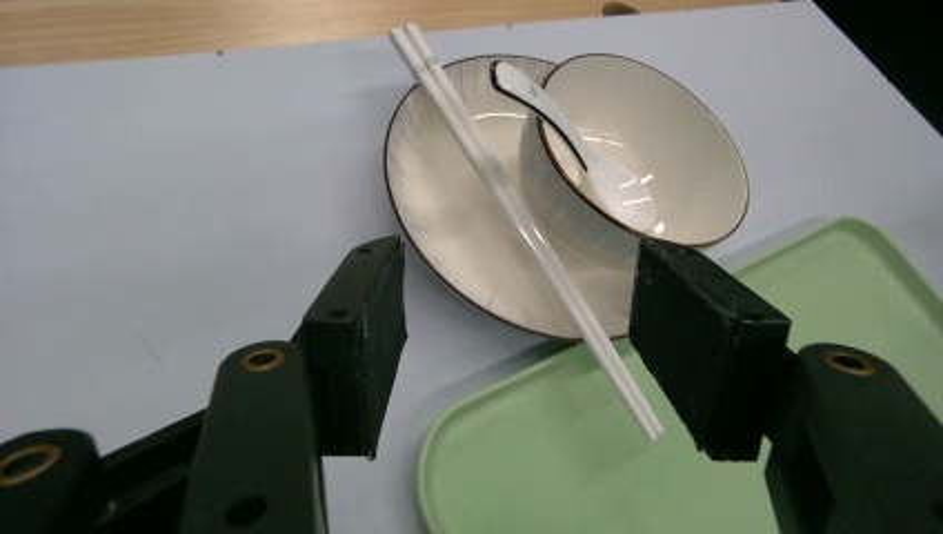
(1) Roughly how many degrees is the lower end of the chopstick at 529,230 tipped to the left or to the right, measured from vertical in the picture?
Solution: 32 degrees to the right
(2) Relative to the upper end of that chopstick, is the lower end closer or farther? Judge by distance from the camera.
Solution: Closer
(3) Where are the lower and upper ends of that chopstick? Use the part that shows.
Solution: 658,437 and 399,24
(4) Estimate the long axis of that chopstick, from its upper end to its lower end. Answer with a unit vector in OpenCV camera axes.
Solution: [0.48, 0.84, -0.27]
